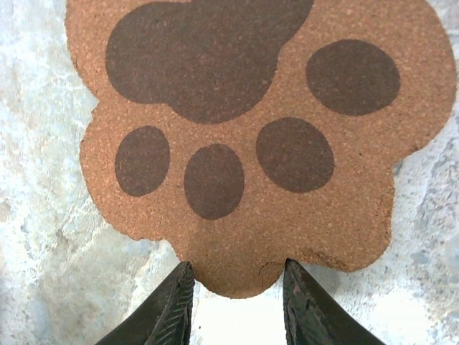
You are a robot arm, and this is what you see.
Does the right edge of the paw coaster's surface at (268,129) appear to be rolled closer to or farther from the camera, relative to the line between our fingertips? Closer to the camera.
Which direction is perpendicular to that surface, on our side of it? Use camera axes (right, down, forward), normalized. x=-0.21, y=0.12, z=-0.97
